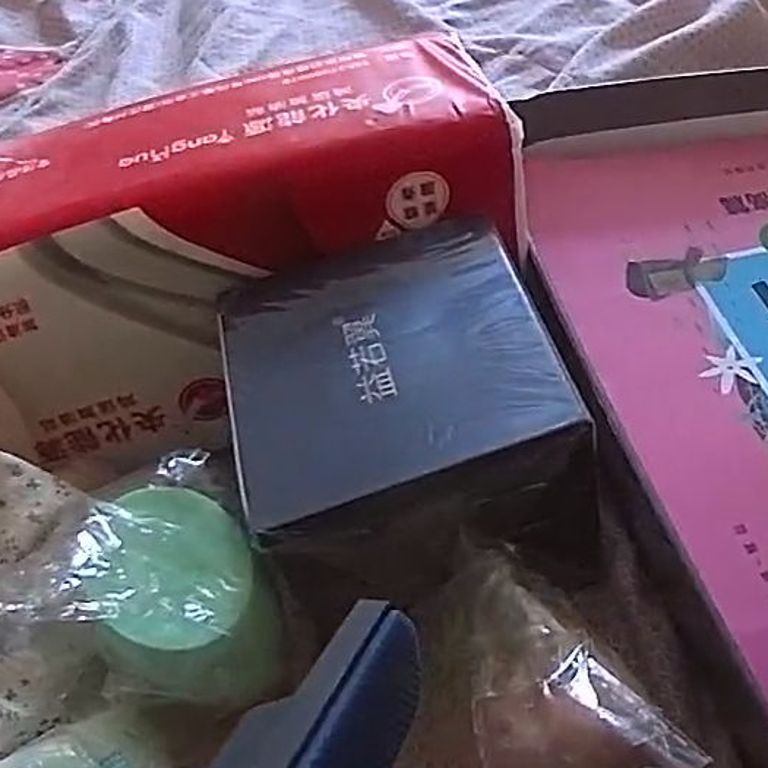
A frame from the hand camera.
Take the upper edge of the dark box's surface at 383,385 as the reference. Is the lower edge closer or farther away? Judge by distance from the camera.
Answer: closer
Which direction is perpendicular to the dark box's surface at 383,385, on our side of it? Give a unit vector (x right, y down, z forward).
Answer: (-0.20, -0.64, -0.74)
